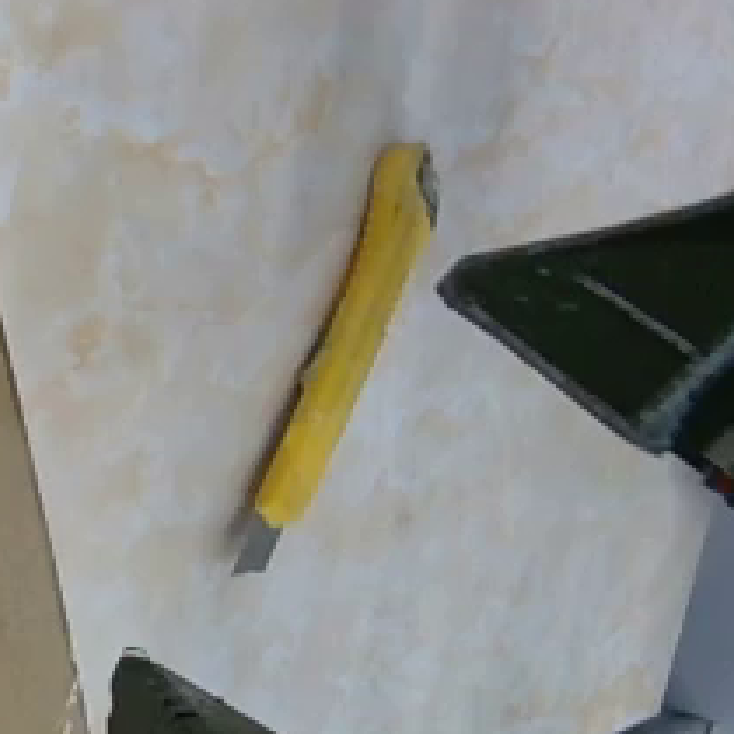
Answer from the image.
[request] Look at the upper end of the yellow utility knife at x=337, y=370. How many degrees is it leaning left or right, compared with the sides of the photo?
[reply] Right by 23 degrees.
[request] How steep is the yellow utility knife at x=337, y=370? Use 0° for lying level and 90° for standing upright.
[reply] 1 degree.
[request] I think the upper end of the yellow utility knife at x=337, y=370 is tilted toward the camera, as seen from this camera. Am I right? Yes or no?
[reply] No.
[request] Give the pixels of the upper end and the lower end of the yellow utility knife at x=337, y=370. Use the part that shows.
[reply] x=430, y=147 and x=251, y=577
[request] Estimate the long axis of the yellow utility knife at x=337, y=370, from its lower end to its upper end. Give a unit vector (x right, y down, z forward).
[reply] x=0.33, y=-0.89, z=0.31
